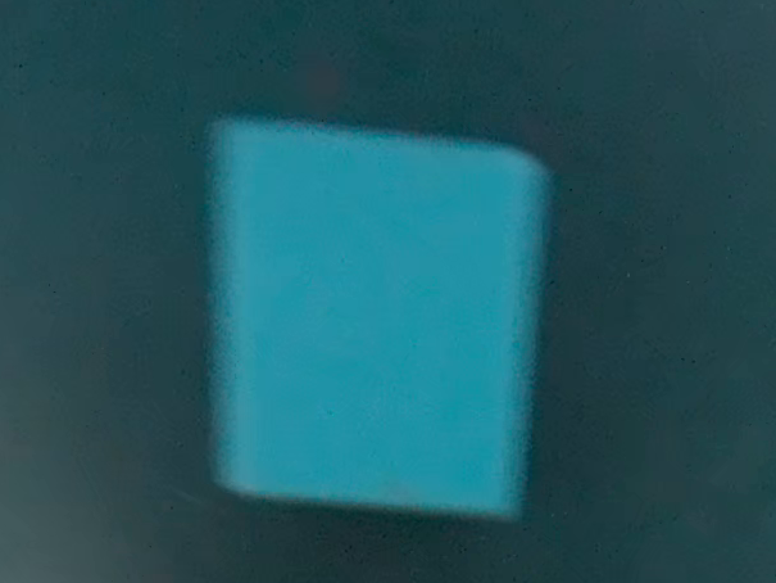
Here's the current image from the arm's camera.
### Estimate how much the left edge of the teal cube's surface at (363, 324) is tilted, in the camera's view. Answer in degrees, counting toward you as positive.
-5

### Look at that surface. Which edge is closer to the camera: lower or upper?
Lower

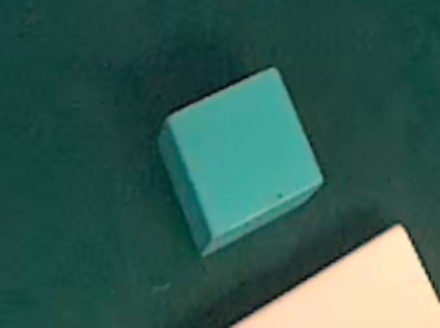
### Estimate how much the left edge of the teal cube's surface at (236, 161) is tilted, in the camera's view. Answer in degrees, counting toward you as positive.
5

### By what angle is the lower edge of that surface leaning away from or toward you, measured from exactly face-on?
7° toward

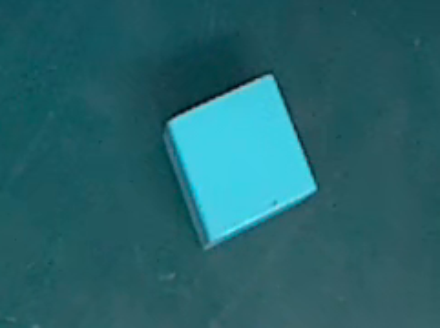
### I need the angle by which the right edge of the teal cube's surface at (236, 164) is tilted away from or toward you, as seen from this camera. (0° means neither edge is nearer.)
4° away

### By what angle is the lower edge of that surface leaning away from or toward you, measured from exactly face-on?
8° toward

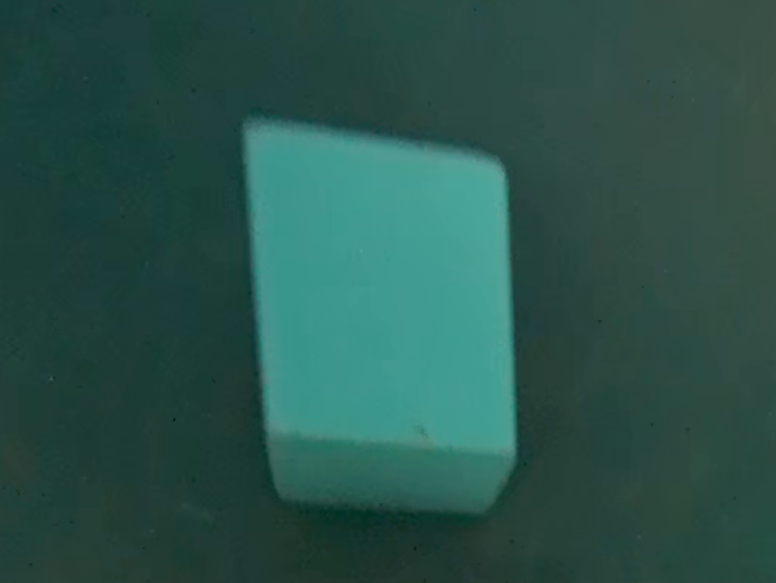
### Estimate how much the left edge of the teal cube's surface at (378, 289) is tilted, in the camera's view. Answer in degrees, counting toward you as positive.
3

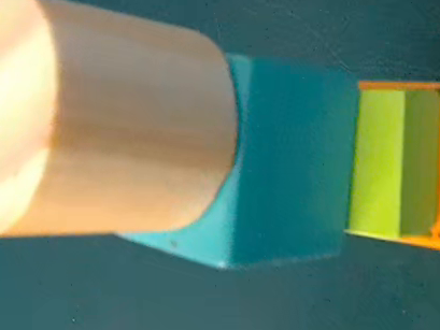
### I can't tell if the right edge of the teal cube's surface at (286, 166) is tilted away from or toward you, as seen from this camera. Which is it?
Away

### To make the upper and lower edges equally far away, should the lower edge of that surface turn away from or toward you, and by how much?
Turn it 8° toward me

